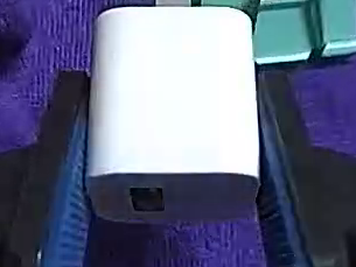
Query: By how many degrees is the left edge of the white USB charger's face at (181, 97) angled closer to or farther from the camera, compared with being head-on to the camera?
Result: 1 degree closer
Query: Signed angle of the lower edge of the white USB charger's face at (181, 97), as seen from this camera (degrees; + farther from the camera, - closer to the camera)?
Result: -27
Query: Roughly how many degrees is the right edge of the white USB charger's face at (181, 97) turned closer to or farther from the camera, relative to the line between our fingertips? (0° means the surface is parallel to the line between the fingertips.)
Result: 1 degree closer
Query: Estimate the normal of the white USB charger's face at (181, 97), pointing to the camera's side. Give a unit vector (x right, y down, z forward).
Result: [0.01, -0.41, -0.91]
